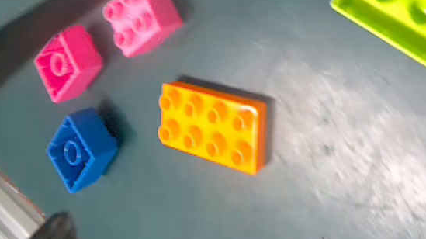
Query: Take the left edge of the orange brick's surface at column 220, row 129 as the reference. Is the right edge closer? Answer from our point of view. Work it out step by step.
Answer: Normal (right, down, forward): [-0.60, 0.21, -0.77]
Result: Yes.
